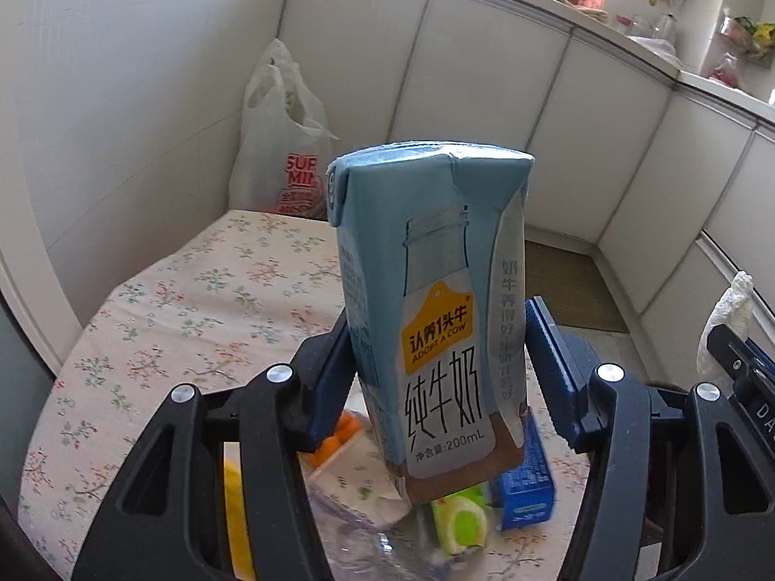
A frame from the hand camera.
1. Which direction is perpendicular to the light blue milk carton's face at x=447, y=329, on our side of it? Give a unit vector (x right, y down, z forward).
(0.32, 0.26, -0.91)
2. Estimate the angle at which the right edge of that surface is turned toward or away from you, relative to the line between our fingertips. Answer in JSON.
{"direction": "away", "degrees": 27}
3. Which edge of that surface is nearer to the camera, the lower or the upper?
the upper edge
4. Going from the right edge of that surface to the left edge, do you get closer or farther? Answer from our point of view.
closer
